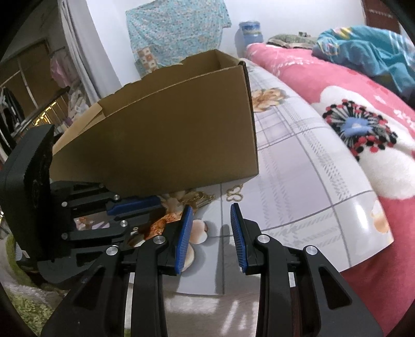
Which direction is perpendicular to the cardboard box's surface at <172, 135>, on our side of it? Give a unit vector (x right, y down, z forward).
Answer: (0.05, 0.73, -0.68)
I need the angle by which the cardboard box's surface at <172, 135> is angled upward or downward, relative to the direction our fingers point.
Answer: 33° down.
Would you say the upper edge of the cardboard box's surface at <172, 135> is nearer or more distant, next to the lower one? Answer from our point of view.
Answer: Nearer.
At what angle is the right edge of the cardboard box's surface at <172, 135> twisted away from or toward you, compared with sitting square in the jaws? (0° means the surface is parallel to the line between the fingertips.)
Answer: 4° away.
